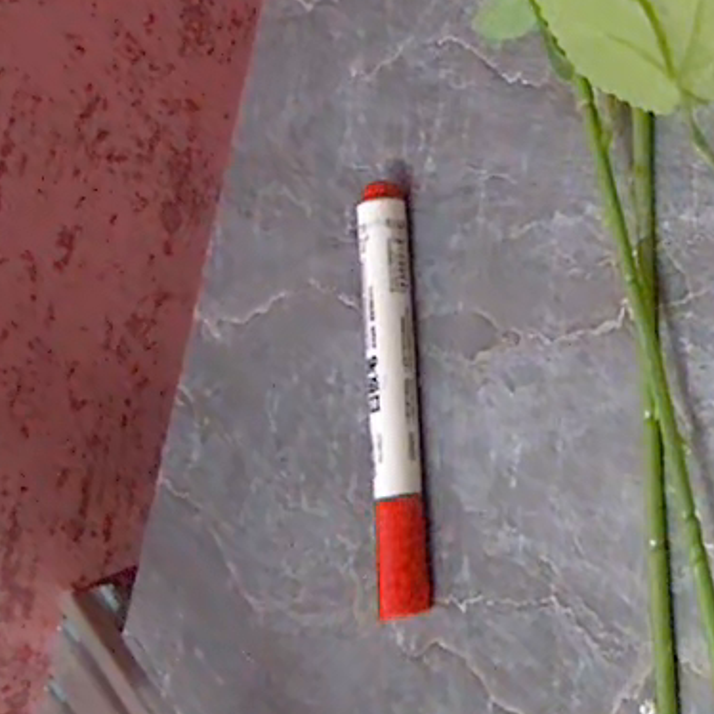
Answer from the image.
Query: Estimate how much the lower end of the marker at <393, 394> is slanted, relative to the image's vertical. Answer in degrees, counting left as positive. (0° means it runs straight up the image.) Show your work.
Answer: Ends: lower <405, 619>; upper <382, 180>
Result: -3
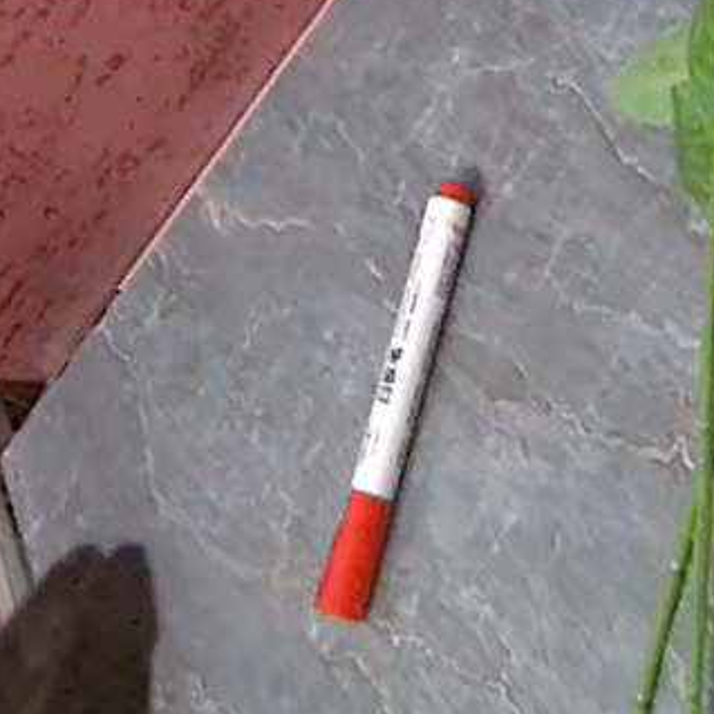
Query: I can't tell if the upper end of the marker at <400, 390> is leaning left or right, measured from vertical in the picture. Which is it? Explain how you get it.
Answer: Ends: upper <457, 179>; lower <338, 621>
Result: Right.
